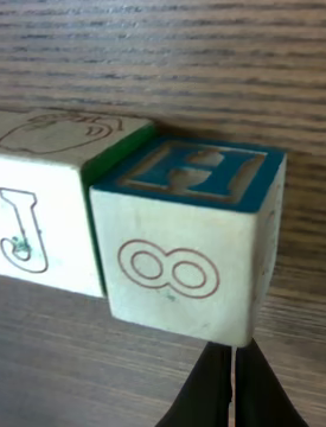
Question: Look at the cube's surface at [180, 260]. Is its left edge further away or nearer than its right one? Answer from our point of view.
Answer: further away

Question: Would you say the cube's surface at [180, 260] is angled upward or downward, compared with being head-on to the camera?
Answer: down

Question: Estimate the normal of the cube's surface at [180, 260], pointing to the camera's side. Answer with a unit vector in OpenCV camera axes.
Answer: x=-0.38, y=0.47, z=-0.80

